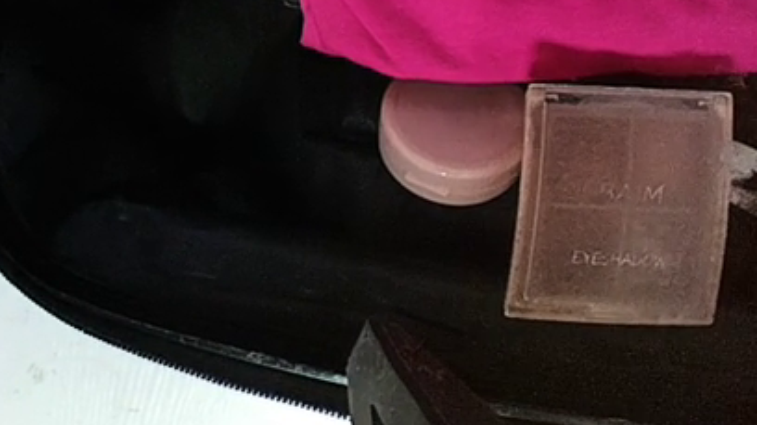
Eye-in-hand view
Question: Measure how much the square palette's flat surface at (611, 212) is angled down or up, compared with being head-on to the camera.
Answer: Down by 1°

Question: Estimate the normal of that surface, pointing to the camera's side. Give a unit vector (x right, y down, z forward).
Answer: (-0.15, 0.01, -0.99)

